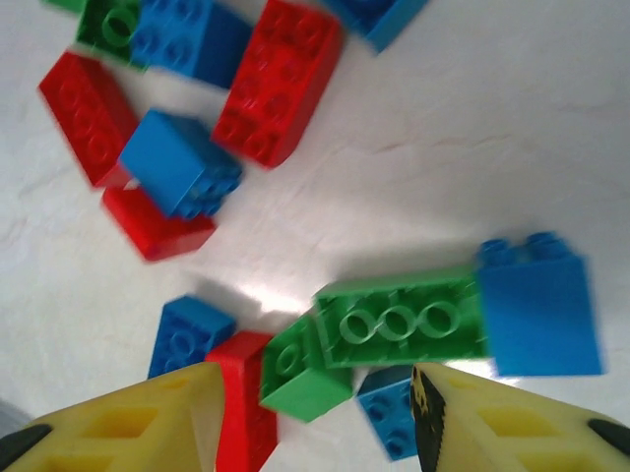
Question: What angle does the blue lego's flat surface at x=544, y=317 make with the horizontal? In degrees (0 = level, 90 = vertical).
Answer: 1 degree

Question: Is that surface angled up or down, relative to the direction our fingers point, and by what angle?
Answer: 18 degrees up

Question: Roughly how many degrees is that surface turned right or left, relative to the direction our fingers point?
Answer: 22 degrees left

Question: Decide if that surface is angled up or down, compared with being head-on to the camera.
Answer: down

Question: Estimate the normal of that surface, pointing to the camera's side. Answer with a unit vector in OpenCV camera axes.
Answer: [-0.36, 0.14, -0.92]

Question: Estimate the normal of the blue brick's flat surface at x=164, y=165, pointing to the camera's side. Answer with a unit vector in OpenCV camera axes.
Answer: [-0.36, 0.14, -0.92]

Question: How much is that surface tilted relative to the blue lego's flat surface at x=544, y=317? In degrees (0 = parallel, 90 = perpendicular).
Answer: 0 degrees

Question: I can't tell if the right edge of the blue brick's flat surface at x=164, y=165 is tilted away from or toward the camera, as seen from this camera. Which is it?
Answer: toward the camera

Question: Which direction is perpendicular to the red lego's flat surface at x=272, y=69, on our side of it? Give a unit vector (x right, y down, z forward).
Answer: [-0.33, 0.16, -0.93]

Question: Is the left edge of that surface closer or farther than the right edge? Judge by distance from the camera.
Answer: farther

